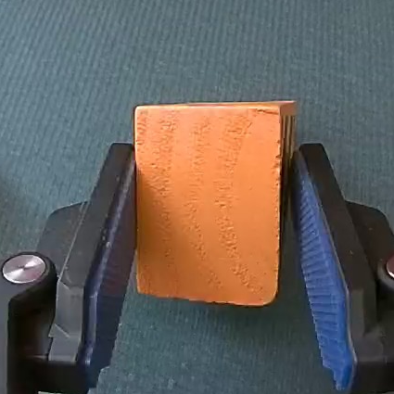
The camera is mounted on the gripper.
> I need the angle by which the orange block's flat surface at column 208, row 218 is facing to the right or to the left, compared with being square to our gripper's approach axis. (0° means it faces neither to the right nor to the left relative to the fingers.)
To the left by 15 degrees
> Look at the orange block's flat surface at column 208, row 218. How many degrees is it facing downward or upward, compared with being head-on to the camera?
Downward by 19 degrees
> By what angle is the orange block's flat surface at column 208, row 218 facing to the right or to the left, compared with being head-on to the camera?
To the left by 16 degrees
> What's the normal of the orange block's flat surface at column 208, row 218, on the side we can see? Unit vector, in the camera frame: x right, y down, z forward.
(-0.28, 0.28, -0.92)
